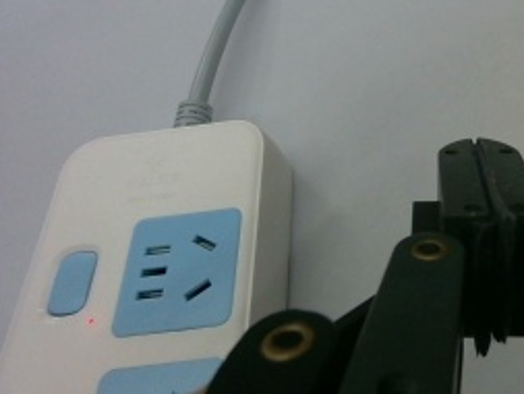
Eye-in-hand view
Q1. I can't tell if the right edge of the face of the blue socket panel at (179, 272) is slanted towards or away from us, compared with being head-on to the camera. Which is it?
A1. towards

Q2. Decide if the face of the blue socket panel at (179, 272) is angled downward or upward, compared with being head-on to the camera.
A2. up

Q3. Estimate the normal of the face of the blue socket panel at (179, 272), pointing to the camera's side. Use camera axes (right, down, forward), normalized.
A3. x=-0.40, y=-0.38, z=-0.84

